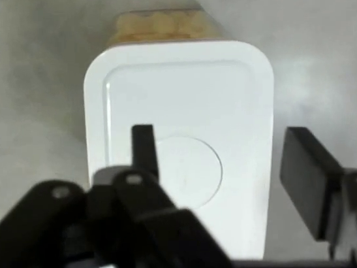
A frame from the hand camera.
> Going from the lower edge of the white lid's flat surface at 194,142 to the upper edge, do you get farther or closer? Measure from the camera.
closer
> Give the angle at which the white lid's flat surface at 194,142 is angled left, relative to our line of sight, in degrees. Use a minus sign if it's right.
-7
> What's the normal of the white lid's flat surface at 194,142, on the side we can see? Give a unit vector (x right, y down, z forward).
(0.08, 0.40, -0.91)
